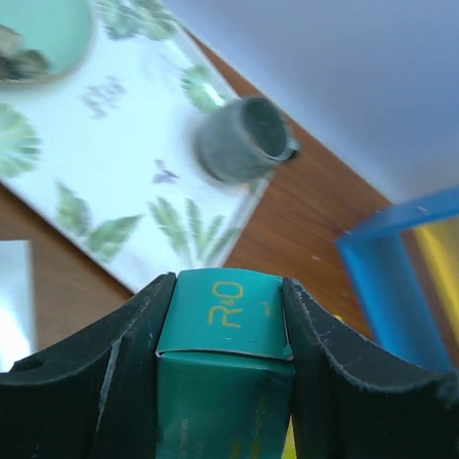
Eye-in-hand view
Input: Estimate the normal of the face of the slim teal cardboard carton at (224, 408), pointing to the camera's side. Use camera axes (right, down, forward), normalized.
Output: x=-0.07, y=0.28, z=-0.96
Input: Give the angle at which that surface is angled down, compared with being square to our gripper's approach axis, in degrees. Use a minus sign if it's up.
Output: -34
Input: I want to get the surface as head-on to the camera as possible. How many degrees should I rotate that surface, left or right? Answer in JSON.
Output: {"turn": "right", "degrees": 5}
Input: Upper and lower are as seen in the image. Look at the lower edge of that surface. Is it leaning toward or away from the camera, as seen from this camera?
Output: Away.
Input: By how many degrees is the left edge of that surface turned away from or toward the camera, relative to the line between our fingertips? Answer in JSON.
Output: {"direction": "away", "degrees": 2}
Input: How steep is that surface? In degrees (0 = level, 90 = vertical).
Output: 52 deg.
